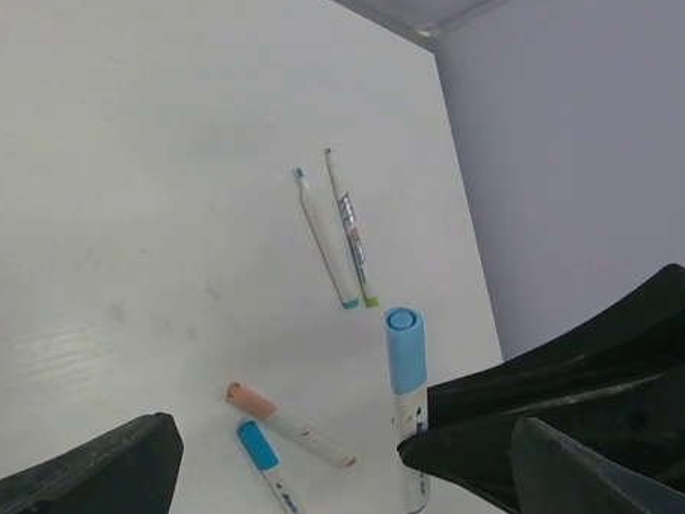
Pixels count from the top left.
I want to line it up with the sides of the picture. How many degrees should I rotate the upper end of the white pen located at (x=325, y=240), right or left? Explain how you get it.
Ends: upper (x=293, y=169); lower (x=356, y=306)
Result: turn it right by 25 degrees
